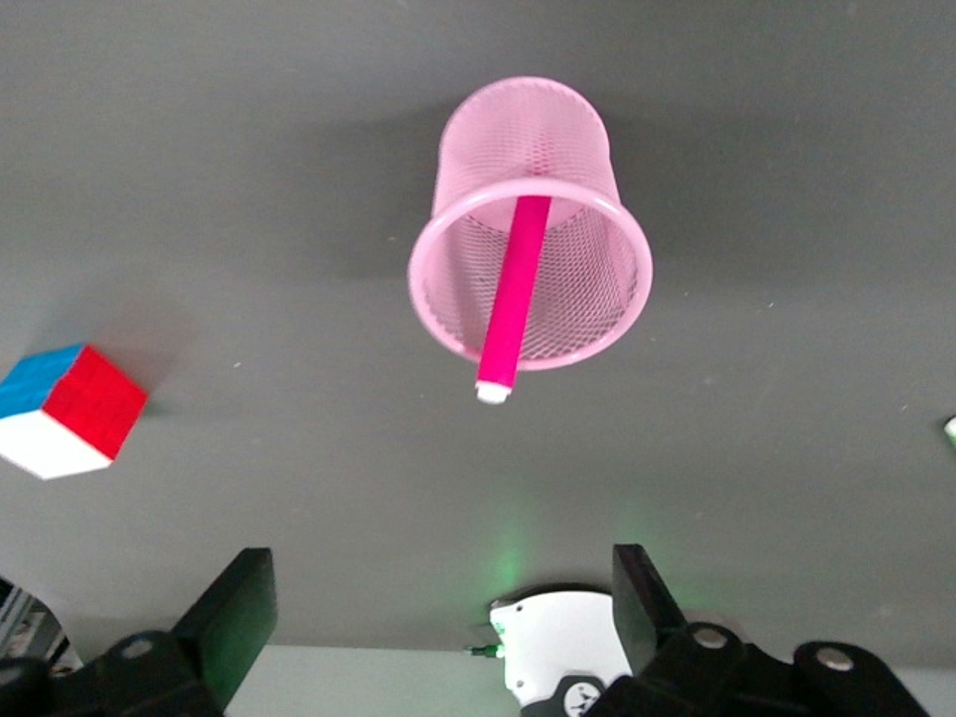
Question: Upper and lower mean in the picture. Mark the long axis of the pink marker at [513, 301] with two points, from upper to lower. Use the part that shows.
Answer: [537, 195] and [489, 403]

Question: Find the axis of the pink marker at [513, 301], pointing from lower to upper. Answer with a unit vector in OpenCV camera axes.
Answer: [0.23, -0.95, 0.23]

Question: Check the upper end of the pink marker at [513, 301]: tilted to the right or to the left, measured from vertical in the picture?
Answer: To the right

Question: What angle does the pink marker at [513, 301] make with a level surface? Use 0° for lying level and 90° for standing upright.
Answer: 58 deg

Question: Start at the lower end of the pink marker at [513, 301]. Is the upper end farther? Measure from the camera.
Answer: Yep

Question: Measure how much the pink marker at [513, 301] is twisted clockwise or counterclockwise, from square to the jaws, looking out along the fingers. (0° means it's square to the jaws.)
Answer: Clockwise by 15 deg

